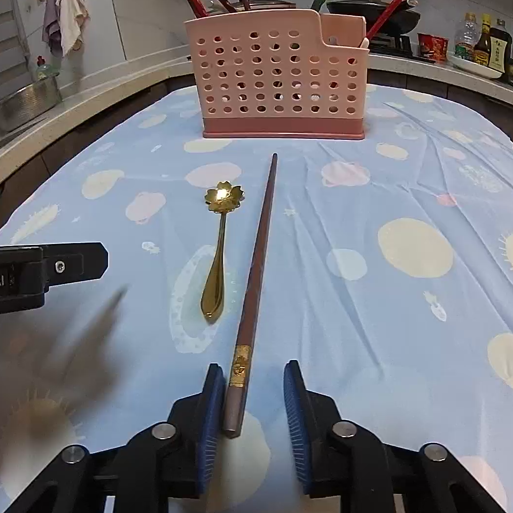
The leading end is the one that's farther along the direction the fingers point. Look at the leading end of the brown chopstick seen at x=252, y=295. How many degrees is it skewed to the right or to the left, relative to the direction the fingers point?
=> to the right by 8°
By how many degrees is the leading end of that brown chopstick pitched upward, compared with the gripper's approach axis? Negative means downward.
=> 36
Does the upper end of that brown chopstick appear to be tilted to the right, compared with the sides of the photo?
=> yes
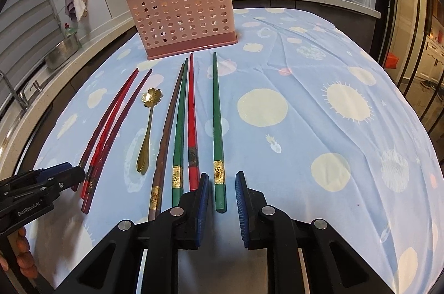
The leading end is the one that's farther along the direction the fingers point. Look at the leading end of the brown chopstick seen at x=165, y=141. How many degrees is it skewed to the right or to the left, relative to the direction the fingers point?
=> to the left by 4°
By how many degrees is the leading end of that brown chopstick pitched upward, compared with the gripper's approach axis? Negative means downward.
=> 35
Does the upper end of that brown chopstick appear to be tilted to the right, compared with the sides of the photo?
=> yes
